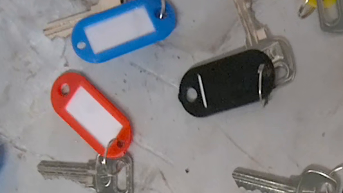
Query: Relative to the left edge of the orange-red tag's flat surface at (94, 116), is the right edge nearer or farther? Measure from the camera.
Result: nearer
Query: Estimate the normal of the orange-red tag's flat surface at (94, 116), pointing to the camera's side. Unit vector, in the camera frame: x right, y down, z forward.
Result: (-0.39, -0.24, -0.89)
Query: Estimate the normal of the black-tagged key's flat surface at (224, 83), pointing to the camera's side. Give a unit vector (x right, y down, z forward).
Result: (-0.49, -0.16, -0.85)
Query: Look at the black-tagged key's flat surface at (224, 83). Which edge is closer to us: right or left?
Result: right
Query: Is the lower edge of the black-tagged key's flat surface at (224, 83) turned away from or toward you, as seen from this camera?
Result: toward
